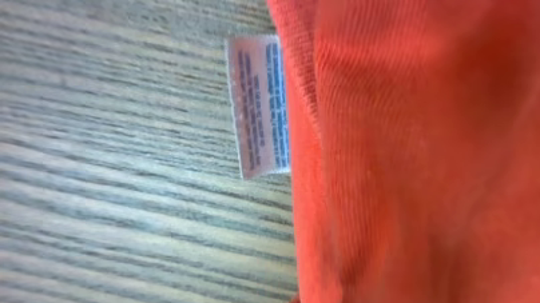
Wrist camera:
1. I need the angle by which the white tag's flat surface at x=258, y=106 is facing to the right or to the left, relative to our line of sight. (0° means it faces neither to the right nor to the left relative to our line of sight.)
Left by 19 deg
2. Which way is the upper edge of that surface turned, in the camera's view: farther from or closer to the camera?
Closer
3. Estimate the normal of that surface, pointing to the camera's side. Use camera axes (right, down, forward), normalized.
x=-0.28, y=0.38, z=-0.88
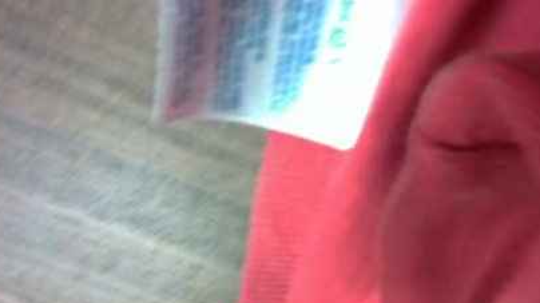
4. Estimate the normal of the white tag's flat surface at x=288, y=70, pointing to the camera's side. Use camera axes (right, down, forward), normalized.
x=-0.29, y=0.24, z=-0.93
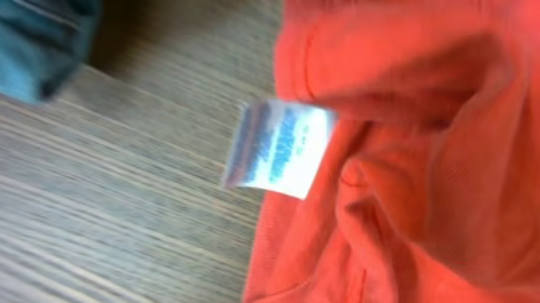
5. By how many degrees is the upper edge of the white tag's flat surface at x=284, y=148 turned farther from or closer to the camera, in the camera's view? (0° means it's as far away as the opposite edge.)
Closer by 10 deg
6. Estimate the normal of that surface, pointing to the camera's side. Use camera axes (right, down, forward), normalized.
x=-0.20, y=0.17, z=-0.97
